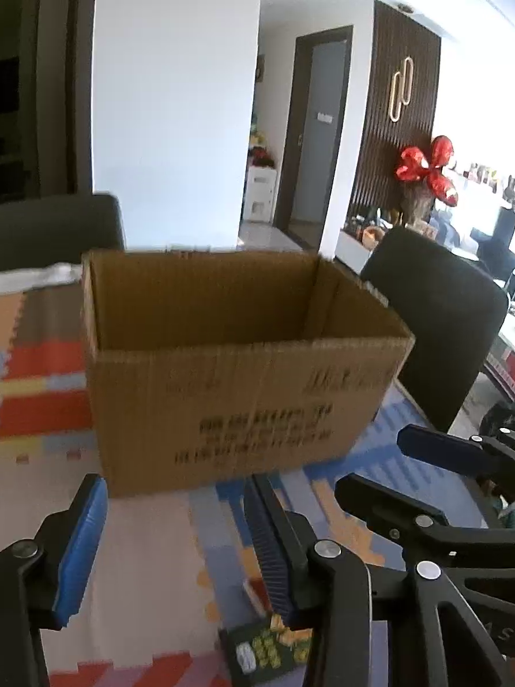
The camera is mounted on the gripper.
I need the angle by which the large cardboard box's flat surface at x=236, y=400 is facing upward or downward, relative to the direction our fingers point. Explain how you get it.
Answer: Normal (right, down, forward): (0.35, 0.61, -0.72)
Fingers: (-0.24, -0.13, 0.96)
Result: down by 30 degrees
